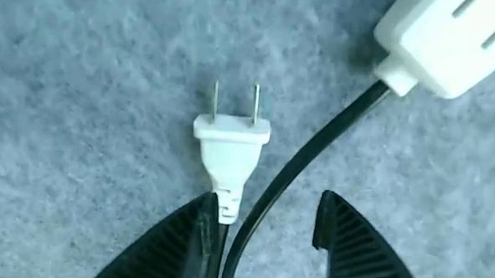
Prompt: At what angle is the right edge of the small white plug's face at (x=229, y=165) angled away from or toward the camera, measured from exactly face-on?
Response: 3 degrees toward.

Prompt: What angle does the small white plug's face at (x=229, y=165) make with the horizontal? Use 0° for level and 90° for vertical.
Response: 1 degree.

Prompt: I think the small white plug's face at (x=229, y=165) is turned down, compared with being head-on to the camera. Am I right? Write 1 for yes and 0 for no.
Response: 1

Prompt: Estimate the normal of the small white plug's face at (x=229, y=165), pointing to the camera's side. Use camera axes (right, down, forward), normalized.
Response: (-0.01, 0.42, -0.91)

